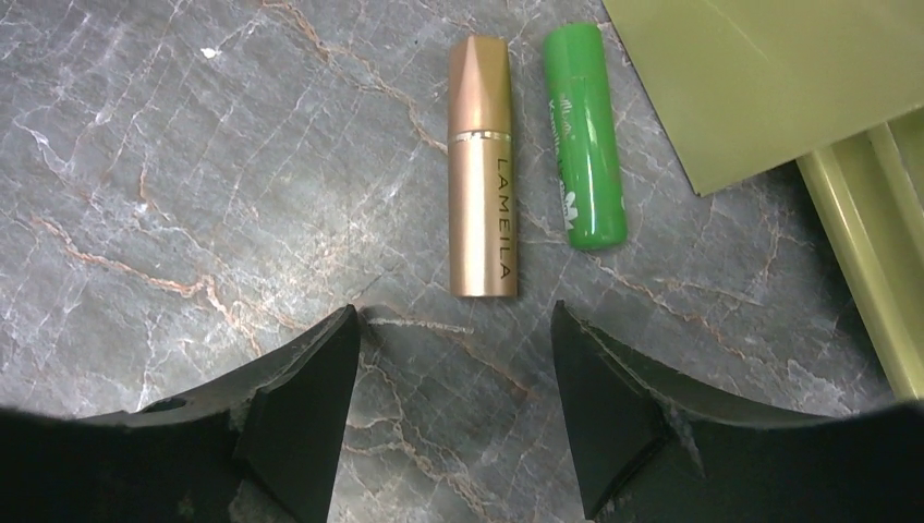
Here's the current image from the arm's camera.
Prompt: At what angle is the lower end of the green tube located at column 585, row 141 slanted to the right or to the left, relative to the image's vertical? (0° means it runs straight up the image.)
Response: 7 degrees right

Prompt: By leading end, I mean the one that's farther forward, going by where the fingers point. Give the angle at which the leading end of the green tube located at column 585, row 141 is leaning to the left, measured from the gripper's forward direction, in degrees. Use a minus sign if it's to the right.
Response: 7

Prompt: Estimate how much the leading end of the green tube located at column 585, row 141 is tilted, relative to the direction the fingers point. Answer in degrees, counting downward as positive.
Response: -35

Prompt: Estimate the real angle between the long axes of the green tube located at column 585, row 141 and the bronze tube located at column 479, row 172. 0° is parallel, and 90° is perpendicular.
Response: 3 degrees

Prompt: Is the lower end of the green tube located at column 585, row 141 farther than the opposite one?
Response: no

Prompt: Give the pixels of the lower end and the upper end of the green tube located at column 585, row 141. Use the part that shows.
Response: column 598, row 249 and column 570, row 23

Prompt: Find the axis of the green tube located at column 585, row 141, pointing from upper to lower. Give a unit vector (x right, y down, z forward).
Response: x=0.10, y=0.99, z=-0.07

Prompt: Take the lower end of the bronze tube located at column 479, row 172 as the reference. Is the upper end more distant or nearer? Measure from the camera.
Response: more distant

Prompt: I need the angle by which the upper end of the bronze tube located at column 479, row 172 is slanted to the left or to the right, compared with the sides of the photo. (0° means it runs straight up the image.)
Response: 3 degrees left

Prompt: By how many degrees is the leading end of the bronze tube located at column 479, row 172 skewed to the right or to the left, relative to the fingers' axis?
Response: 3 degrees left

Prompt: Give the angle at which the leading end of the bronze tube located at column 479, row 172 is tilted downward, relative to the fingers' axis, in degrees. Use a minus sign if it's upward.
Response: -35

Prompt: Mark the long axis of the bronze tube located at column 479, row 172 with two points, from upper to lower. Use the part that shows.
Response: column 472, row 35 and column 486, row 296

